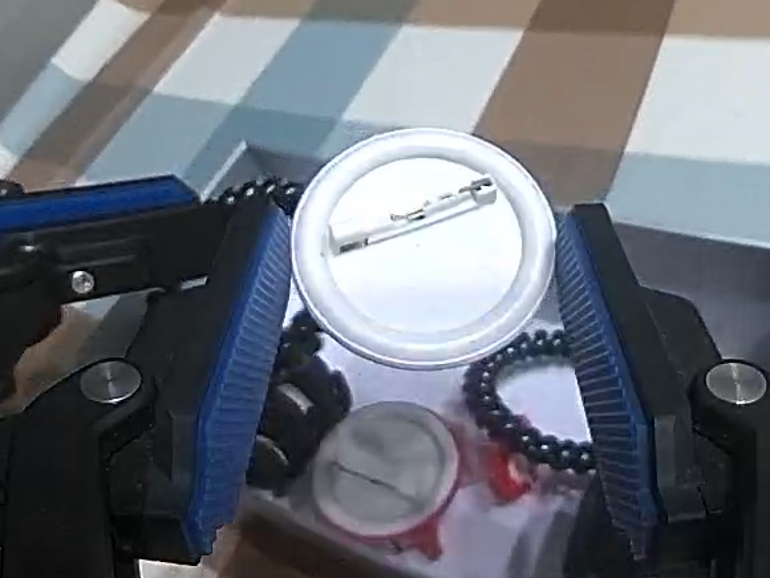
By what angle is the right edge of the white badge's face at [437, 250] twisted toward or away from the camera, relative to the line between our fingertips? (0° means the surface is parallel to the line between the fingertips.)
Toward by 13°.
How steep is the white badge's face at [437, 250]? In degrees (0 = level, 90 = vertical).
16°.
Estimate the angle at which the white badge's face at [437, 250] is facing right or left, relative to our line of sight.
Left by 13°.
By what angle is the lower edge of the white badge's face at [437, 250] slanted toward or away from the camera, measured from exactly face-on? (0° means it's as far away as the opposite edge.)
Toward by 22°.
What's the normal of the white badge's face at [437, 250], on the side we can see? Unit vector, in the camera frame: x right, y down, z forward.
x=-0.27, y=-0.32, z=-0.91
